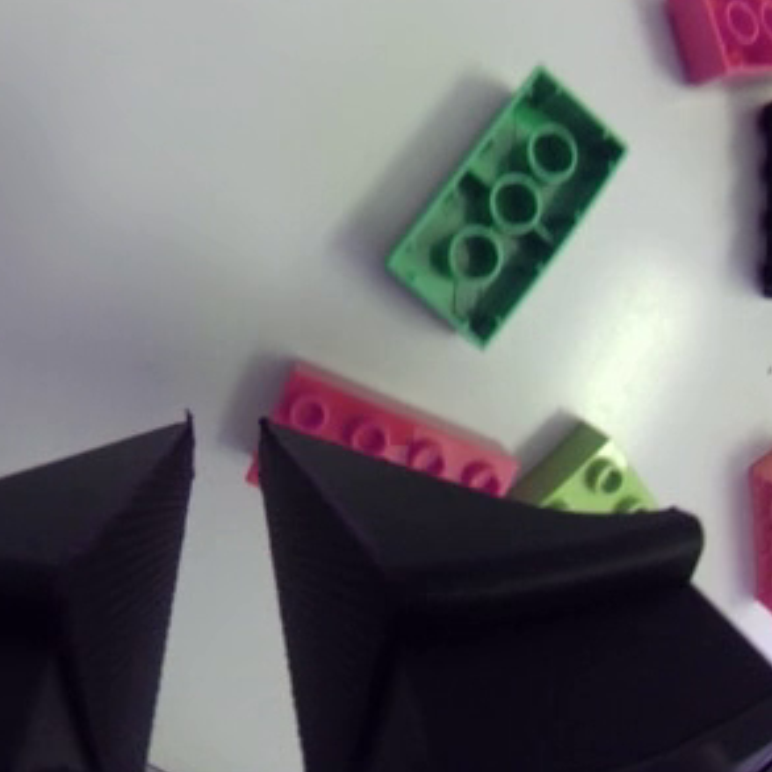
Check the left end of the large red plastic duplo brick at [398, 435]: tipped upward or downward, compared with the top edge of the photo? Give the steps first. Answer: Ends: left [281, 390]; right [514, 477]
Result: Upward.
